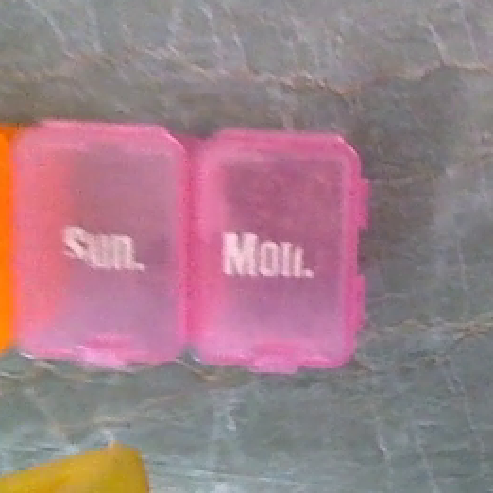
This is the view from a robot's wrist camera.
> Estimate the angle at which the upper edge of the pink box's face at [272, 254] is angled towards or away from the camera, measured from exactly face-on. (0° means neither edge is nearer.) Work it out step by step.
Normal (right, down, forward): [-0.16, 0.08, -0.98]
Result: 5° towards the camera
